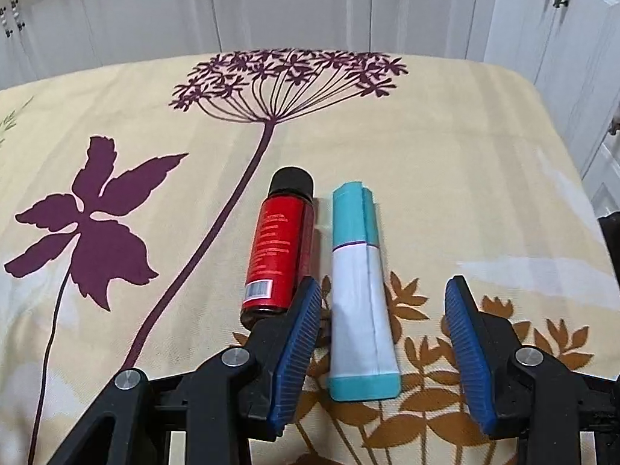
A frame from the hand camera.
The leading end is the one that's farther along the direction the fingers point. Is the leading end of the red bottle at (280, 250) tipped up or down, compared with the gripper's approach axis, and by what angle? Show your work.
Ends: upper (301, 168); lower (261, 331)
Axis, lower to upper (right, down, forward): (0.15, -0.75, 0.64)
Fingers: (0.19, -0.35, 0.92)
Result: 28° up
